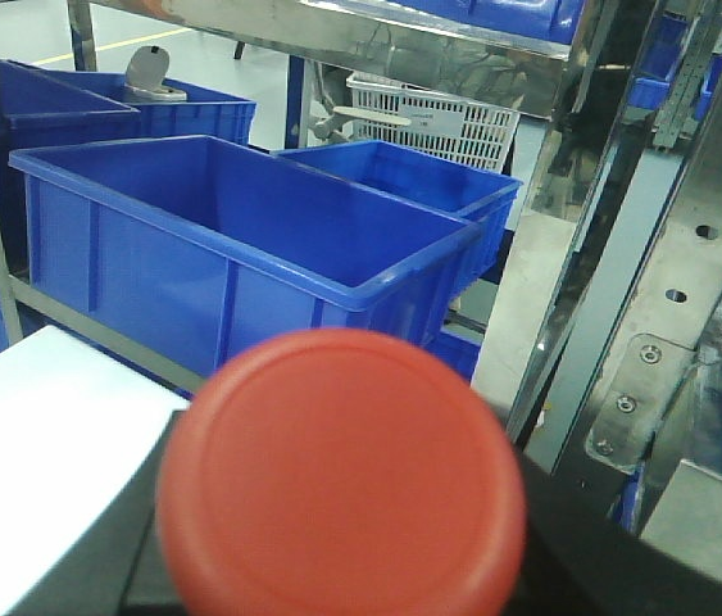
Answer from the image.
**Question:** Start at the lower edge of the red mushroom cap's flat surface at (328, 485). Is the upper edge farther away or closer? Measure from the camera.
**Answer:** farther away

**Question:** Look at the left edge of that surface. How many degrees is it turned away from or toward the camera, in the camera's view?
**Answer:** toward by 9°

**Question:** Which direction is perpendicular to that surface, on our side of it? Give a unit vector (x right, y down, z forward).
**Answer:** [0.19, -0.57, -0.80]

